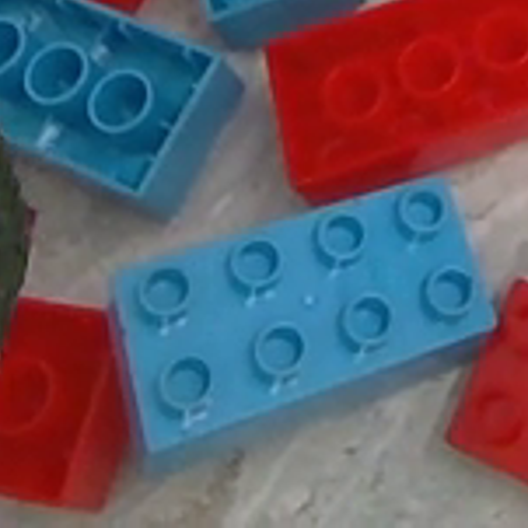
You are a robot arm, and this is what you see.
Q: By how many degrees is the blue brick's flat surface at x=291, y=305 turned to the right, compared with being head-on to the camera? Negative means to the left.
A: 7
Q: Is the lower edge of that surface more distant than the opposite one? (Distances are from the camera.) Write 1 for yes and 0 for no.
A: 0
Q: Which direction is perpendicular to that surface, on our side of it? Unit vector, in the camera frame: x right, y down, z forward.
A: x=0.09, y=-0.33, z=-0.94
